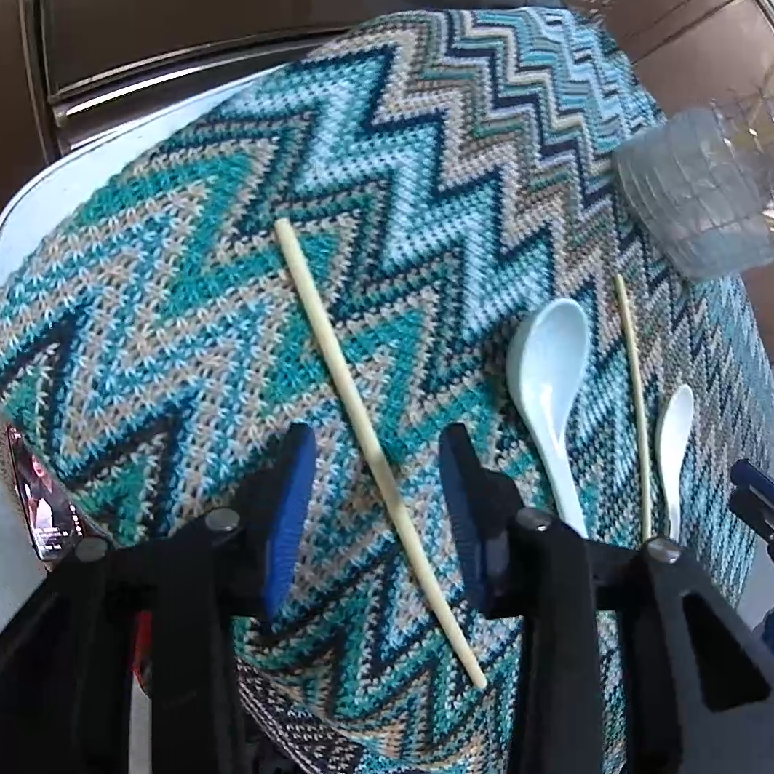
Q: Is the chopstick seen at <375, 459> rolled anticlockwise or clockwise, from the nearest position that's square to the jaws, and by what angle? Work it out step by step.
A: Ends: upper <281, 217>; lower <480, 690>
Axis, lower to upper (right, down, forward): x=-0.36, y=-0.92, z=-0.13
Fingers: x=-0.03, y=-0.41, z=0.91
Result: 23 degrees anticlockwise
